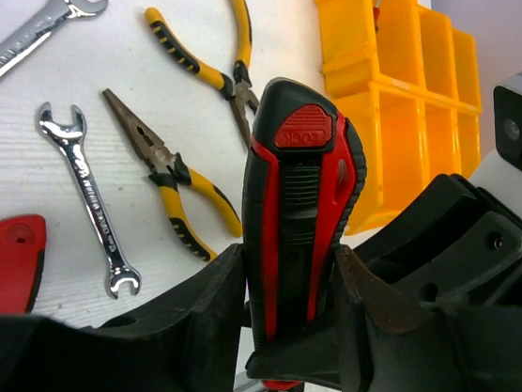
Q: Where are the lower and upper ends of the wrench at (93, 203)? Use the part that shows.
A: (130, 296) and (53, 101)
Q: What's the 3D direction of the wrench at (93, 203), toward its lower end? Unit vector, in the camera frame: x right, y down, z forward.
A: x=0.27, y=0.95, z=0.18
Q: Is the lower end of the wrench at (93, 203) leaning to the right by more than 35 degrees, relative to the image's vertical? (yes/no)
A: no
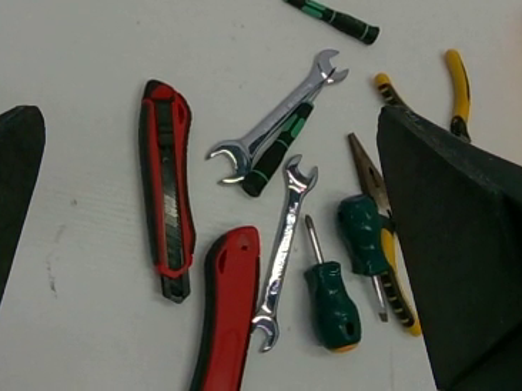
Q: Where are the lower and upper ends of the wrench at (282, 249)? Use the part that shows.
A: (257, 350) and (304, 157)
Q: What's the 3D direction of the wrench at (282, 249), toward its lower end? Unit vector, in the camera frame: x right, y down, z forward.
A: x=-0.27, y=0.92, z=-0.30
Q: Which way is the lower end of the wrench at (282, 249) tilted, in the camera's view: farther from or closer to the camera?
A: closer
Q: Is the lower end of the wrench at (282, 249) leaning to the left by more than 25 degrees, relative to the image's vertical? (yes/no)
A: no
